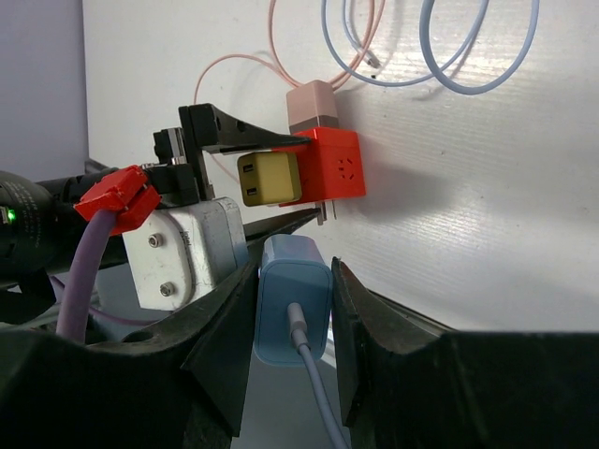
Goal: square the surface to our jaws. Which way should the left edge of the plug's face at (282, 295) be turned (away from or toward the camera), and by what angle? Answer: turn it away from the camera by 9 deg
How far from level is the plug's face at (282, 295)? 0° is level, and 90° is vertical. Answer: 48 deg
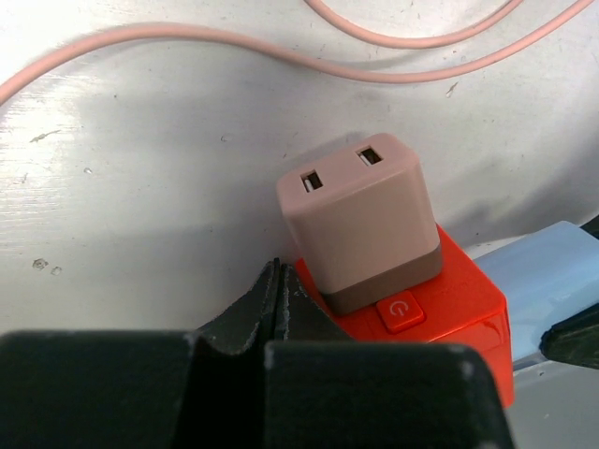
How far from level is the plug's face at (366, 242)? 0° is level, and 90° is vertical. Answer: 13 deg
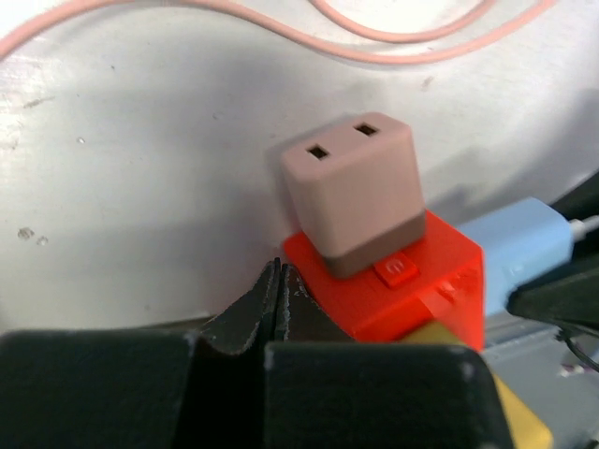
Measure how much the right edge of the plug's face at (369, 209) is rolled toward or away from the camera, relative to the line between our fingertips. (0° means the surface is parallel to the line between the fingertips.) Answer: away from the camera by 22 deg
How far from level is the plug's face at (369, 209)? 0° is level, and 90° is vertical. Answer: 6 deg
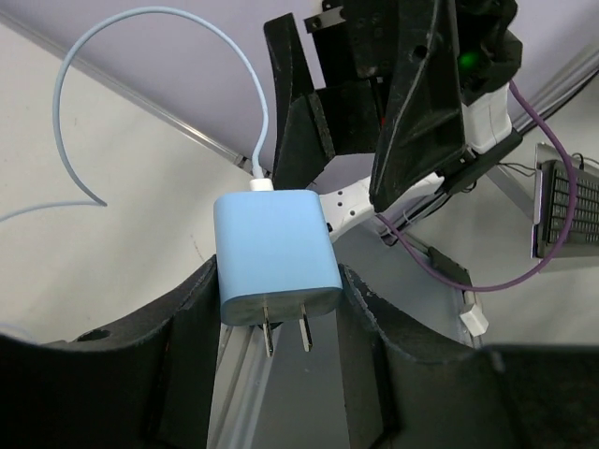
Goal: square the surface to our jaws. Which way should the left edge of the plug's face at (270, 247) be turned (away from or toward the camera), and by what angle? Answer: turn it away from the camera by 9 deg
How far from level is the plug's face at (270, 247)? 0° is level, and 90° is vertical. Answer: 23 deg
